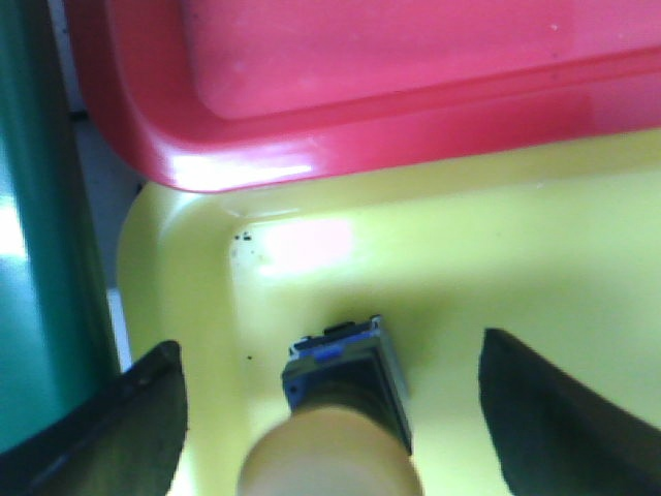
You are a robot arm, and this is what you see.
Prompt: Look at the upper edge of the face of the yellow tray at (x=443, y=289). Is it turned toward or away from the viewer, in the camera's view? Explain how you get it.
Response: Normal (right, down, forward): [-0.10, 0.14, -0.99]
Result: Toward.

